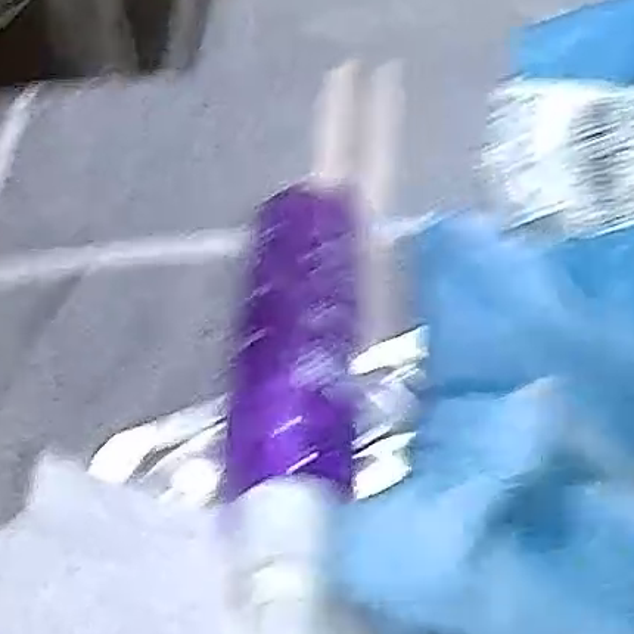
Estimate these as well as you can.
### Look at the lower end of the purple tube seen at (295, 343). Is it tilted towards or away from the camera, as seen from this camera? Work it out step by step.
Ends: lower (290, 501); upper (311, 185)
Axis, upper to lower (right, down, forward): x=-0.03, y=0.70, z=-0.71
Result: Towards.

